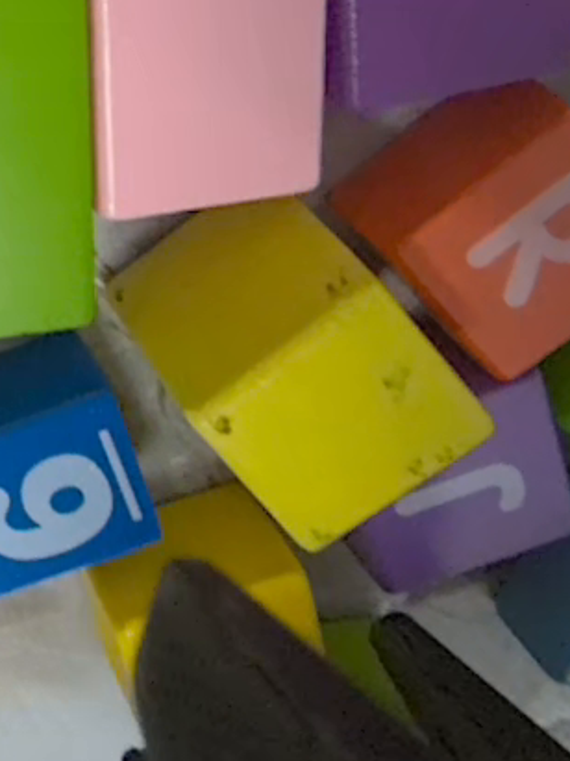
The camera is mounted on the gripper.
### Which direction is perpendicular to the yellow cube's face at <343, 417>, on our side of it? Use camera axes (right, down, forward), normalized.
(0.43, 0.58, -0.70)

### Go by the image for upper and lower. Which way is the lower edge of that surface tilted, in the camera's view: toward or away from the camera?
Away from the camera

